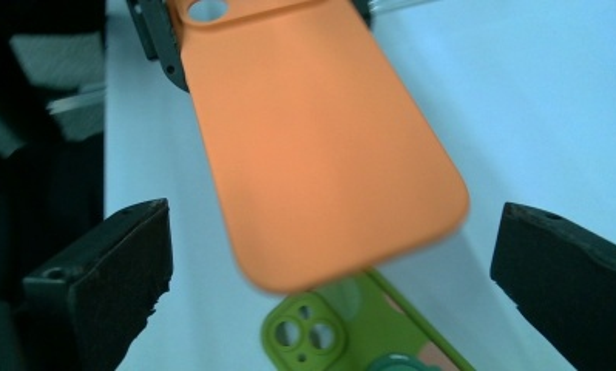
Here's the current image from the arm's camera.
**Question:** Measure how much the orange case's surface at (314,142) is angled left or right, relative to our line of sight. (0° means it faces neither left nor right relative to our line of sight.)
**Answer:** Right by 1°

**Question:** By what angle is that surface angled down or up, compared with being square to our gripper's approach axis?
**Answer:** Up by 45°

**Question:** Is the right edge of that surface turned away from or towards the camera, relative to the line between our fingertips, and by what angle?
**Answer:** Towards by 2°

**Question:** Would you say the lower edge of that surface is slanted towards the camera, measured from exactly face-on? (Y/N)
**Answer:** Y

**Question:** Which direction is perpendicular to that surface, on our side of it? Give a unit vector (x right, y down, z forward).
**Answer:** [0.00, -0.46, -0.89]

